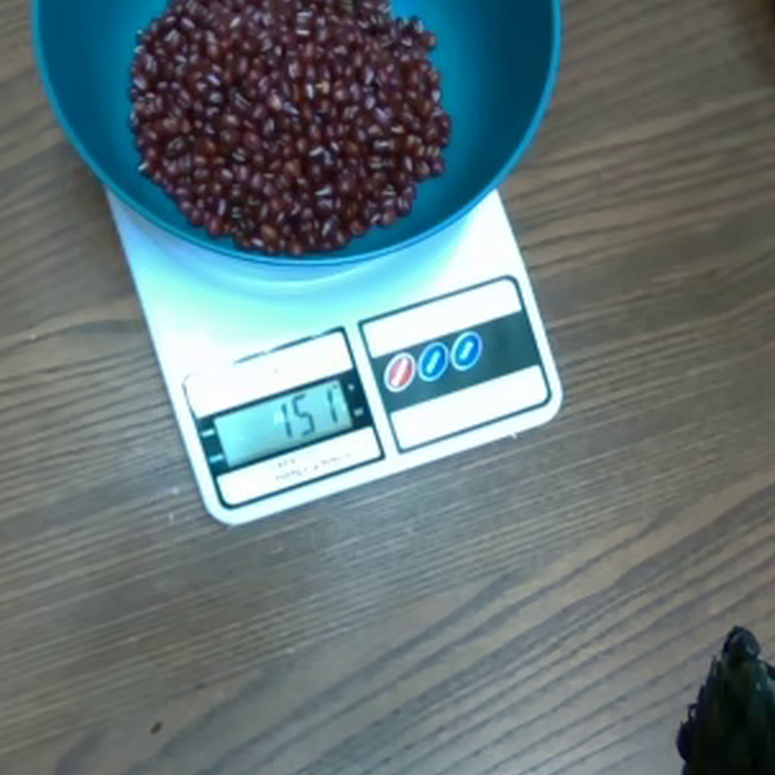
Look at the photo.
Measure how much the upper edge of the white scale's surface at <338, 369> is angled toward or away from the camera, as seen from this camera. 4 deg away.
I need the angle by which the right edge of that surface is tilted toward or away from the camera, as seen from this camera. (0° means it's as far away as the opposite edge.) 6 deg away.
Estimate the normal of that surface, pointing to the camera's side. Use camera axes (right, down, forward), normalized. (0.16, -0.04, -0.99)
